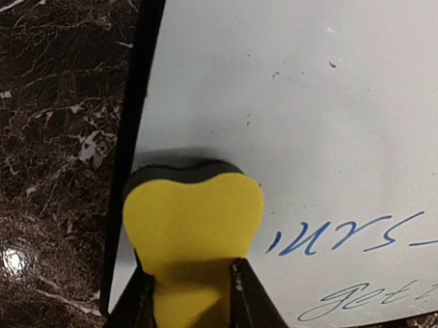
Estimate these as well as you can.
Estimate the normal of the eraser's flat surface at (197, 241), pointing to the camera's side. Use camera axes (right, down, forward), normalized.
(0.26, 0.18, -0.95)

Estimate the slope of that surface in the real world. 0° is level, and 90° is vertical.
19 deg.

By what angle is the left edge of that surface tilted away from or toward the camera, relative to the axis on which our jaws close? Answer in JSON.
{"direction": "toward", "degrees": 10}

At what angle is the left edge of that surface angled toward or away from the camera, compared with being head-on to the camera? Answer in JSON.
{"direction": "toward", "degrees": 12}

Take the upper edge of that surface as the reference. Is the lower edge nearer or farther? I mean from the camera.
Farther.

